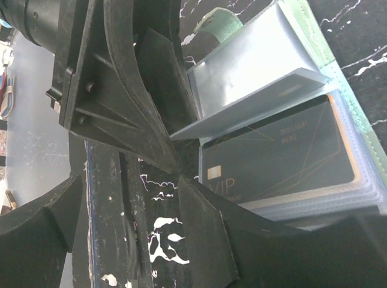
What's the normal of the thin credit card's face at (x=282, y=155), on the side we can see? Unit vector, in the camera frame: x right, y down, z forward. [-0.64, -0.19, -0.75]
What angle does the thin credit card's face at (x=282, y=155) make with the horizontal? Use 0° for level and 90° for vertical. 5 deg
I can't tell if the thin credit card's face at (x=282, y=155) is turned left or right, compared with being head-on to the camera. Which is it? Left
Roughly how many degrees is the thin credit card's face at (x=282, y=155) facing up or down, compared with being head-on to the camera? 10 deg up
